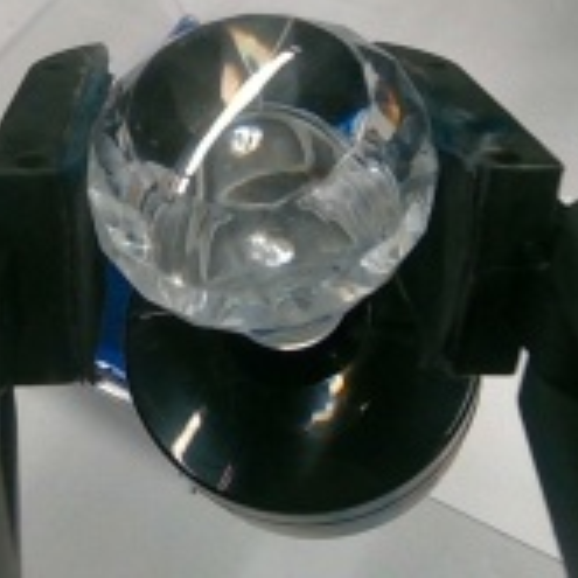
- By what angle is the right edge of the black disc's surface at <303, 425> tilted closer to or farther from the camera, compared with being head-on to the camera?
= farther by 1°
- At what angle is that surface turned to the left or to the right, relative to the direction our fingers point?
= left by 9°
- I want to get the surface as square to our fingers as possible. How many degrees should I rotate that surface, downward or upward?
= turn it down by 45°
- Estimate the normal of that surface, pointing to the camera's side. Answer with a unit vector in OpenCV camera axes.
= (-0.01, -0.30, -0.95)
